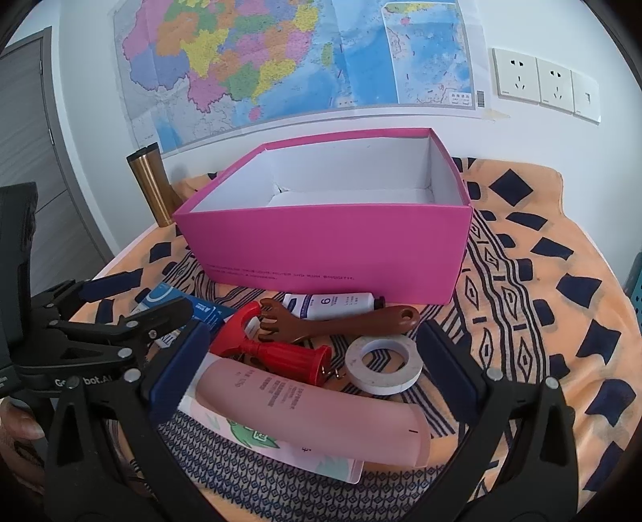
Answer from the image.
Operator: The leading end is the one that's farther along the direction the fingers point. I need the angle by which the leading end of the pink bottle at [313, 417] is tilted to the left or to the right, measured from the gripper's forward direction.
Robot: 71° left
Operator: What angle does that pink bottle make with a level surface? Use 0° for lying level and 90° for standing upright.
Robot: 9°
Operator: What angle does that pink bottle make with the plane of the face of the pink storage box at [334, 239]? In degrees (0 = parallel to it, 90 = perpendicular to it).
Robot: 1°
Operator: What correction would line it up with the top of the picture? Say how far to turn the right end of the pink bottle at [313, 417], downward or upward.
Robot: turn it 16° up
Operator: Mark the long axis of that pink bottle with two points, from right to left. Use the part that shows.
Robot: [433, 438] and [200, 371]
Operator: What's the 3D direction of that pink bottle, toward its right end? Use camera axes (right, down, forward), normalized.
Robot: x=0.95, y=0.18, z=-0.24
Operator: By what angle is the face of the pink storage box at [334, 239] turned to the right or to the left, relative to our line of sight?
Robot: 17° left
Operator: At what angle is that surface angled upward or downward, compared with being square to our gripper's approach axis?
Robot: 28° down
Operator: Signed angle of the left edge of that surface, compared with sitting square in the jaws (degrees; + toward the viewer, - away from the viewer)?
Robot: -18
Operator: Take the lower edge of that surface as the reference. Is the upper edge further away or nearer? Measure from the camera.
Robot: nearer
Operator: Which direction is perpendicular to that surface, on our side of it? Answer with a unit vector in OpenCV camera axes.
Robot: x=-0.27, y=0.67, z=-0.69
